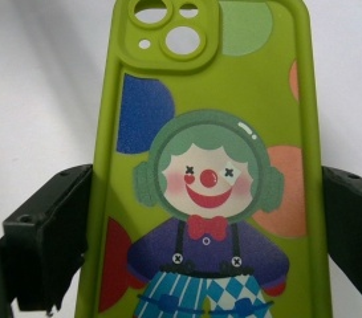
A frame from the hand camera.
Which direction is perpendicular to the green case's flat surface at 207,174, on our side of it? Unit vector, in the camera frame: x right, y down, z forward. [0.01, -0.25, -0.97]
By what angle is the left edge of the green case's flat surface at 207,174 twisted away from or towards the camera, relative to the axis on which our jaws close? Away by 1 deg.
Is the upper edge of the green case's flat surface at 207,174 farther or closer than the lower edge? Farther.
